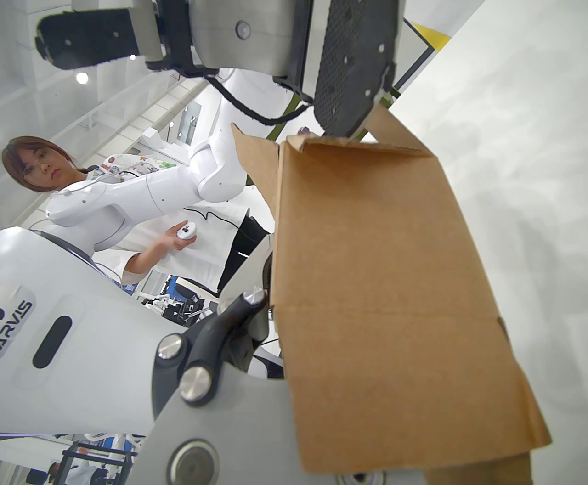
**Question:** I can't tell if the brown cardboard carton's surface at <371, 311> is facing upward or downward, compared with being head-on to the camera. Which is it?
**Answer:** Up

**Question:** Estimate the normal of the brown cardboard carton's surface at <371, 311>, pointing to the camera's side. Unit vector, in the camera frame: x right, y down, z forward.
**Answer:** x=0.06, y=-0.52, z=-0.85

